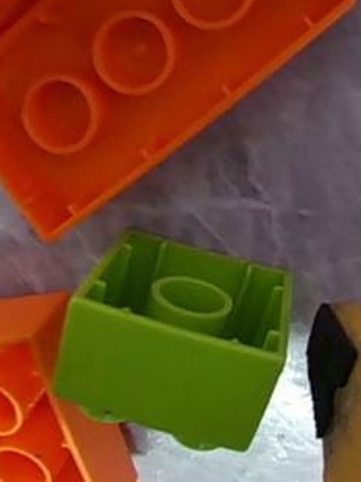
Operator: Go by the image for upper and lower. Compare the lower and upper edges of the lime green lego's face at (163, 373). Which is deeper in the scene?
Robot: The lower edge.
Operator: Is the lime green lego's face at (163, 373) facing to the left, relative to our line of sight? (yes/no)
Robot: Yes.
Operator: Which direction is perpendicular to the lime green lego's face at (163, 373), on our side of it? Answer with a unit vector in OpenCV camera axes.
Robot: x=-0.17, y=0.36, z=-0.92
